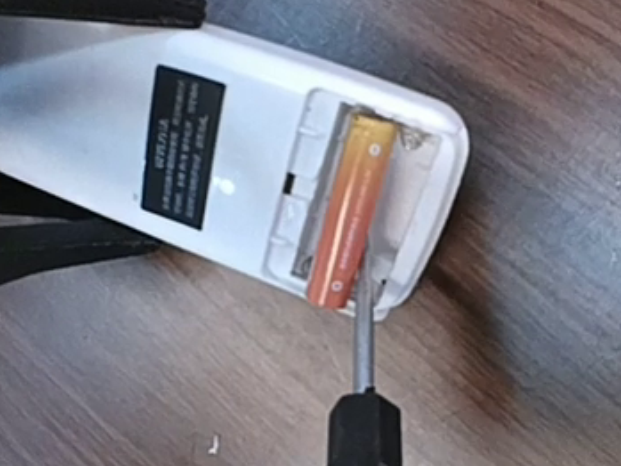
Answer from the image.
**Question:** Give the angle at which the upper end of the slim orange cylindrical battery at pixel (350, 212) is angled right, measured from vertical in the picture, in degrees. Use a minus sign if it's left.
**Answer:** 16

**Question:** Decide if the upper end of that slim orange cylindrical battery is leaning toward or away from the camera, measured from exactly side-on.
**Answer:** Toward the camera.

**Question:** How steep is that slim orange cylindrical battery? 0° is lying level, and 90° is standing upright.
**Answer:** 17 deg.

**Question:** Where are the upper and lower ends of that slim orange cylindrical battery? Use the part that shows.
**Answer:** (377, 118) and (324, 307)

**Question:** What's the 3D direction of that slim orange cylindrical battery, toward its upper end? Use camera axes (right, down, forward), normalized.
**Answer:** (0.23, -0.90, -0.37)

